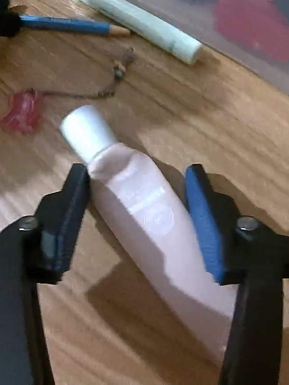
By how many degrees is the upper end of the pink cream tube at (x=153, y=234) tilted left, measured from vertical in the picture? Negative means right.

33

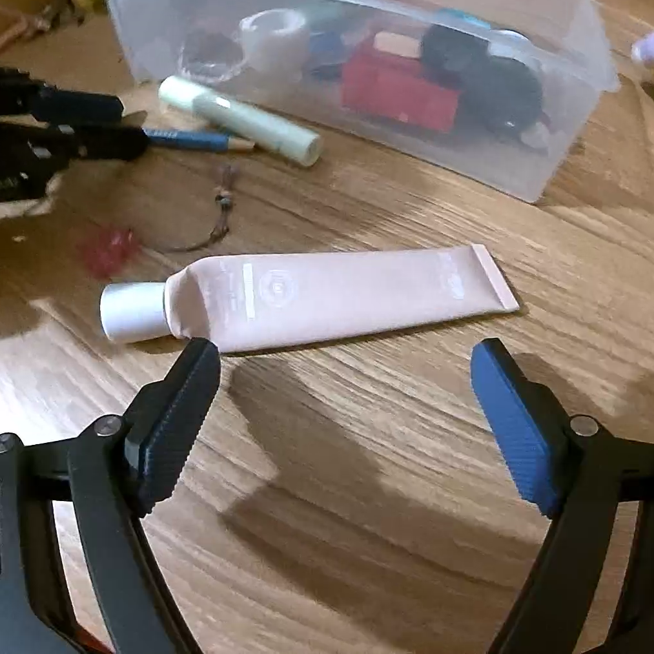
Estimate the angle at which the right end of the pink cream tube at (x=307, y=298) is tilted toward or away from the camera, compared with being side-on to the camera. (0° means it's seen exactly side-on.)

4° away from the camera

